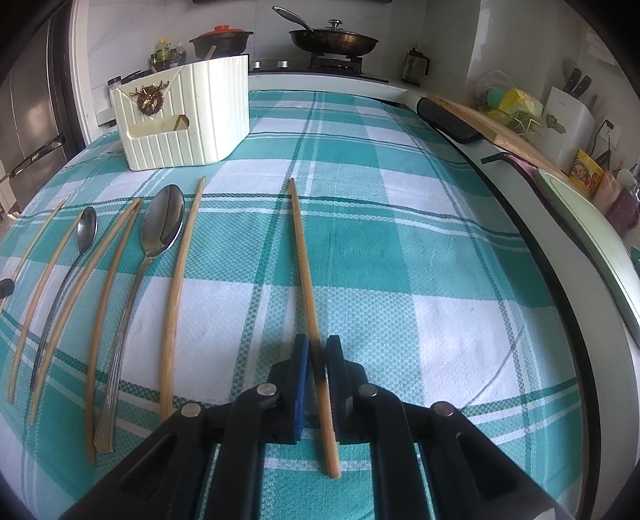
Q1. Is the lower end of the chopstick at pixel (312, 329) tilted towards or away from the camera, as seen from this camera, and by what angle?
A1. Towards the camera by 38°.

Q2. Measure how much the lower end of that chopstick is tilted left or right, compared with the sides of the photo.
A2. Right by 8°.

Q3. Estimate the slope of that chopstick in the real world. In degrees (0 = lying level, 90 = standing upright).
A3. 0°.

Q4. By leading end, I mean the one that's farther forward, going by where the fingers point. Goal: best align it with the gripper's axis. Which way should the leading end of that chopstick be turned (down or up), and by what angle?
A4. Turn it down by 38°.

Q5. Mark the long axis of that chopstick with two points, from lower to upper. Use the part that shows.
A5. (336, 478) and (291, 178)

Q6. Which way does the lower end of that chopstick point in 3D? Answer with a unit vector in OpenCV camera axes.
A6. x=0.15, y=0.75, z=-0.65

